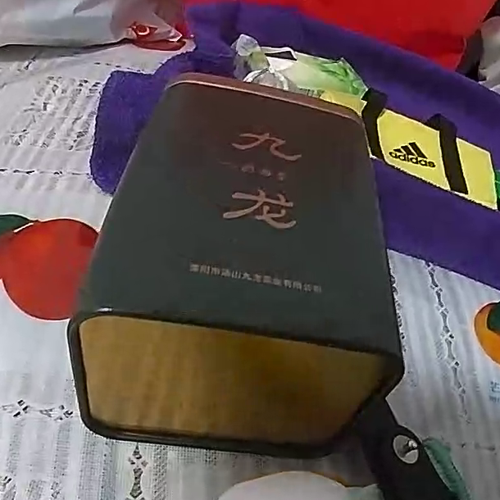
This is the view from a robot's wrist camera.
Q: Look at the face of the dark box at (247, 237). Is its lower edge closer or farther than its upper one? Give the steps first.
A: Normal (right, down, forward): (0.21, -0.69, -0.69)
Result: Closer
